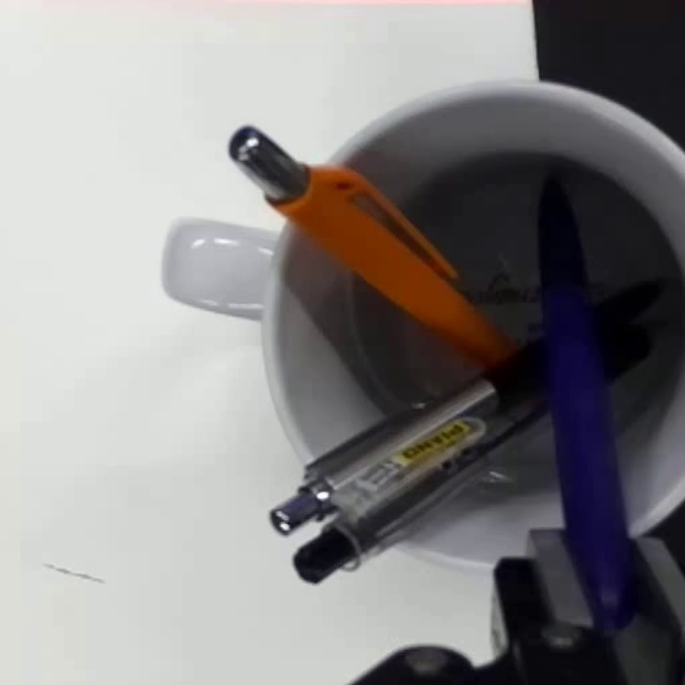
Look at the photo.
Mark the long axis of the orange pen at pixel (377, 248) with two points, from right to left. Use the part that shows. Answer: (507, 359) and (238, 129)
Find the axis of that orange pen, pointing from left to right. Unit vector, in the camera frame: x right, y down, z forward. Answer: [0.60, 0.40, 0.69]
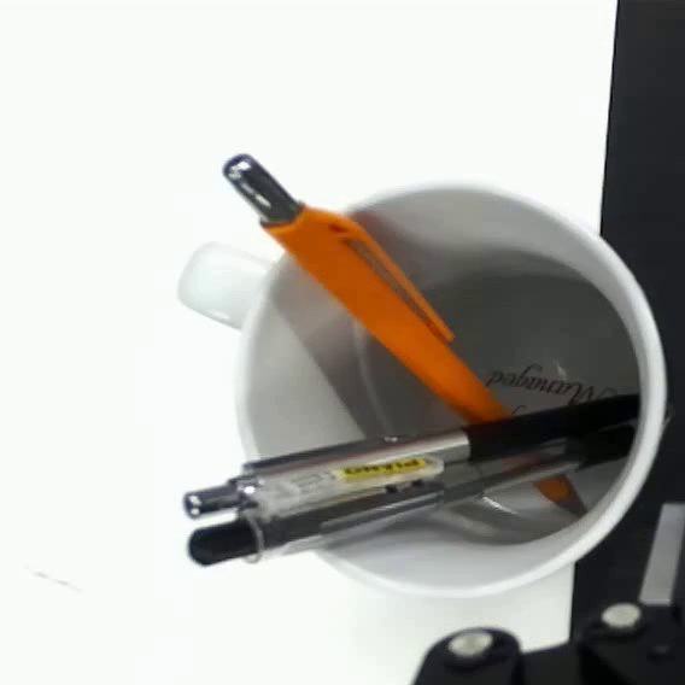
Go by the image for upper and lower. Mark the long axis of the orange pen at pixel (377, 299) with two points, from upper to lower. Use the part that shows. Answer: (236, 155) and (498, 422)
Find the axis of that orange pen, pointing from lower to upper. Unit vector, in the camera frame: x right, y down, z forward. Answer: [-0.59, -0.60, -0.54]
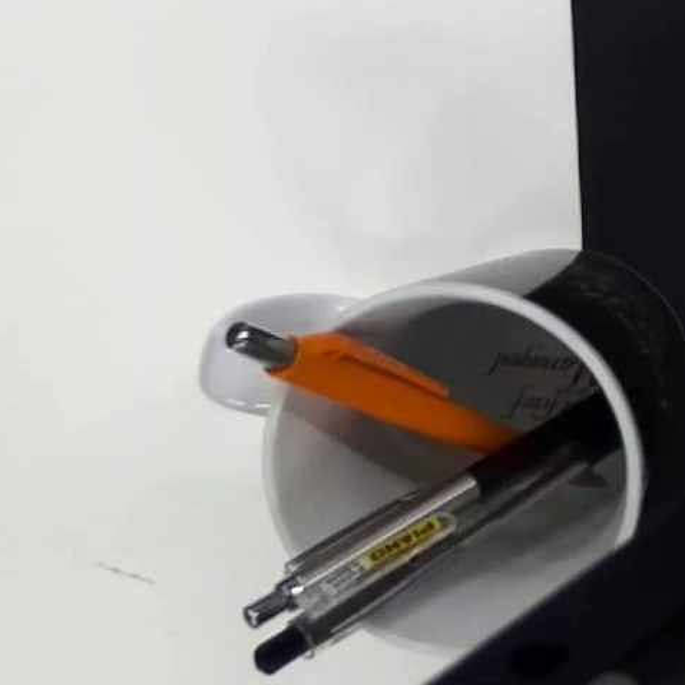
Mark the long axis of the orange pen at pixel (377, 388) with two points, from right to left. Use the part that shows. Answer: (511, 445) and (232, 326)
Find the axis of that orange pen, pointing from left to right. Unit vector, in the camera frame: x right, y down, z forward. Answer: [0.69, 0.35, 0.63]
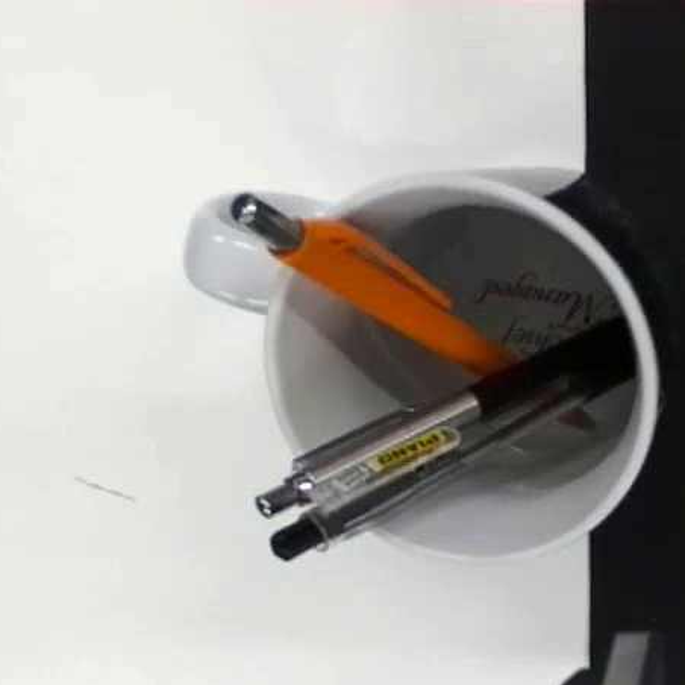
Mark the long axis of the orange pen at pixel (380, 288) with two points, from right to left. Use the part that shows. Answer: (508, 370) and (236, 196)
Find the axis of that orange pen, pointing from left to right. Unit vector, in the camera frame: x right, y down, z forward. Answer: [0.65, 0.35, 0.67]
